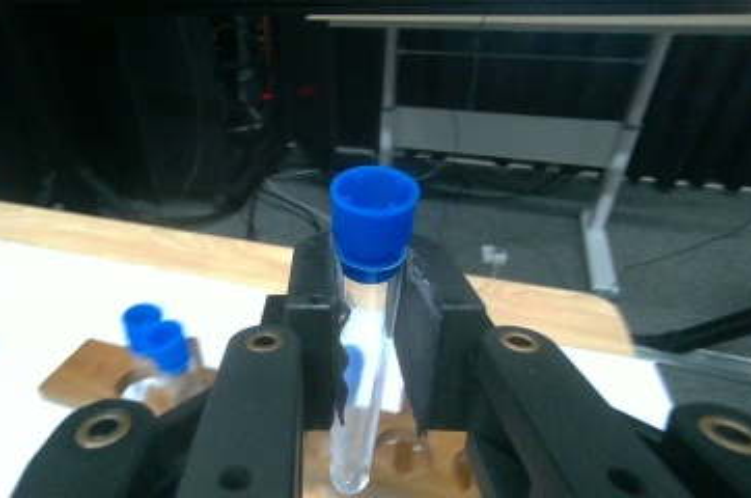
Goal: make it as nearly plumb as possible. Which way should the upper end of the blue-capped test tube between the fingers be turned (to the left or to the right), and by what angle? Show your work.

Ends: upper (x=378, y=166); lower (x=354, y=494)
Axis, lower to upper (right, down, forward): (0.06, -0.82, -0.57)
Up: (0.05, -0.84, -0.54)
Result: Turn it 1 deg left

